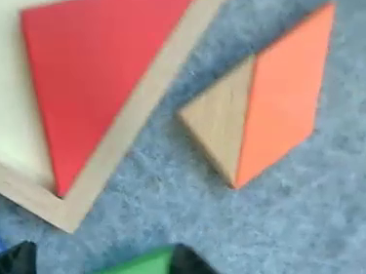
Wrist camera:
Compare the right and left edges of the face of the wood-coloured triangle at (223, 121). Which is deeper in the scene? The right edge.
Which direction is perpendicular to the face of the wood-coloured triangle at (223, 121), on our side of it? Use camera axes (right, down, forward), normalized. (0.25, 0.02, -0.97)
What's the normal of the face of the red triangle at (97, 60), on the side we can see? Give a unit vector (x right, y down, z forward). (0.30, 0.03, -0.95)
